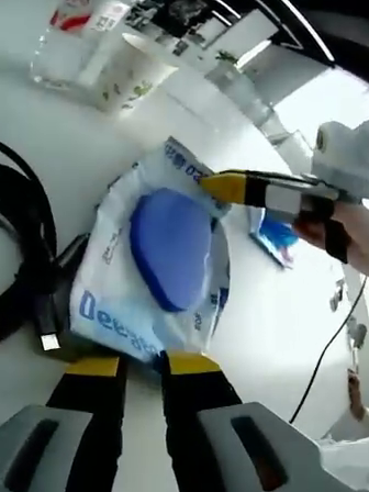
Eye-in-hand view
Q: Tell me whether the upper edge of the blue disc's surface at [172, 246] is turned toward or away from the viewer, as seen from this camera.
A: away
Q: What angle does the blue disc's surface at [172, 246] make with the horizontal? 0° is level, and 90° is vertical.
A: 0 degrees
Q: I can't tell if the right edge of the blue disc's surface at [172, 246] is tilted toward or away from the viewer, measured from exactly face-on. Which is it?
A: away
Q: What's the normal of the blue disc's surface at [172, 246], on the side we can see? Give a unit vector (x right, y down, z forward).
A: [0.69, -0.40, -0.60]
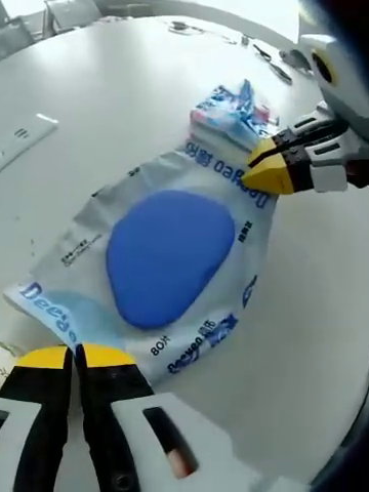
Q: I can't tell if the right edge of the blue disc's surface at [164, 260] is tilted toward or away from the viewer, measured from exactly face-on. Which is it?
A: away
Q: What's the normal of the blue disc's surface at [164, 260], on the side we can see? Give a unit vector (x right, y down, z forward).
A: [0.28, -0.37, -0.88]
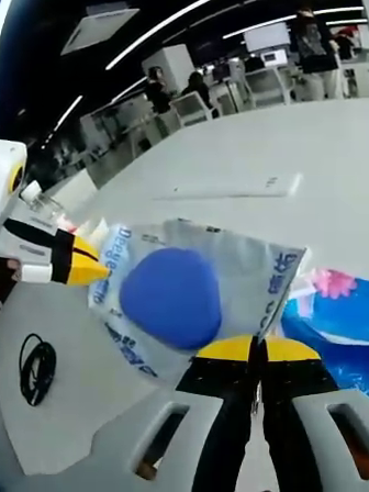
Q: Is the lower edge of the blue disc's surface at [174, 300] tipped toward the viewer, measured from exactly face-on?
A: yes
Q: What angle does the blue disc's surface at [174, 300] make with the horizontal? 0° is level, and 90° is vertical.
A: 18 degrees
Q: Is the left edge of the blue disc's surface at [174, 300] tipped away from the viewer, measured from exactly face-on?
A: yes
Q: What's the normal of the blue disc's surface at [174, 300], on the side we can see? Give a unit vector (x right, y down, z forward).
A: [-0.60, -0.43, -0.67]
